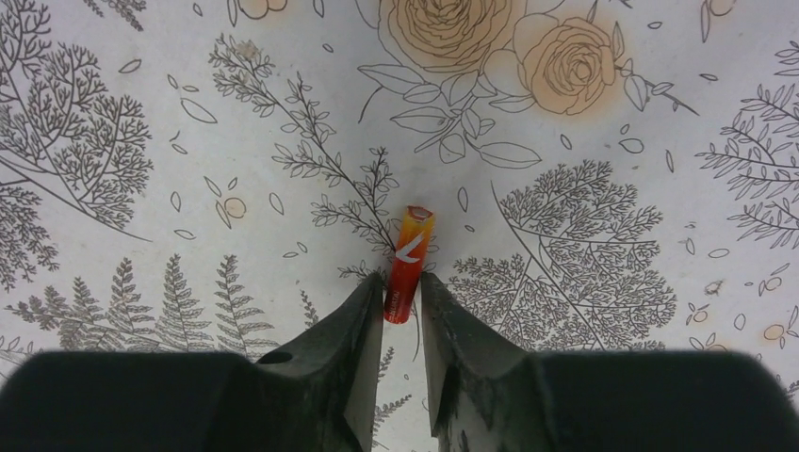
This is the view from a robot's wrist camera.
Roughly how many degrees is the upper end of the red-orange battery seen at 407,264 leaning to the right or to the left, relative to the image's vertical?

To the right by 14°.

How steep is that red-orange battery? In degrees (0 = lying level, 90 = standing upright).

2°.

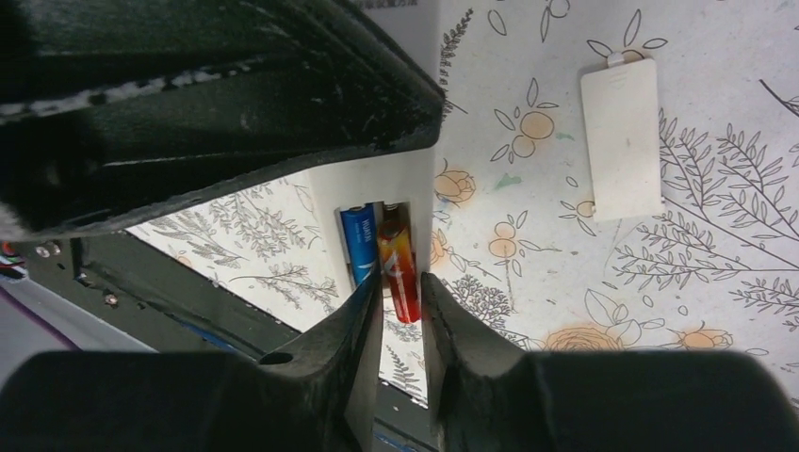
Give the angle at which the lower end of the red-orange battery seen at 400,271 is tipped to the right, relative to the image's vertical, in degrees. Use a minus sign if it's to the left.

13

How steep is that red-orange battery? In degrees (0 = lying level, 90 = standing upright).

1°.

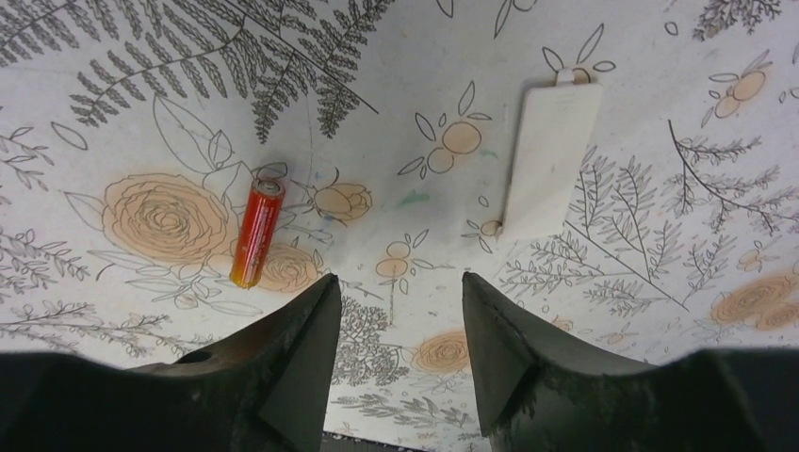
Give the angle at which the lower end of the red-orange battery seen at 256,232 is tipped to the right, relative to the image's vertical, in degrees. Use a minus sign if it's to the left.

-14

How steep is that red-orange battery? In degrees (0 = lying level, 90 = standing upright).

5°.

